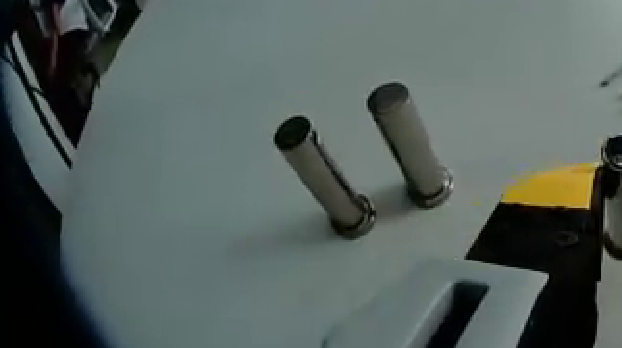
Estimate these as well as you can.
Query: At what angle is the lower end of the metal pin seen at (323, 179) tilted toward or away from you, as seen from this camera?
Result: 43 degrees away.
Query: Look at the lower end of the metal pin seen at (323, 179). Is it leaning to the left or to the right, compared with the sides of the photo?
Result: Right.
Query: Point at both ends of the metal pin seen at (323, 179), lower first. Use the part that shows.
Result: (366, 232) and (284, 122)
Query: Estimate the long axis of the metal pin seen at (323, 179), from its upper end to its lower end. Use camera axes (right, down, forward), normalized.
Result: x=0.46, y=0.61, z=0.65
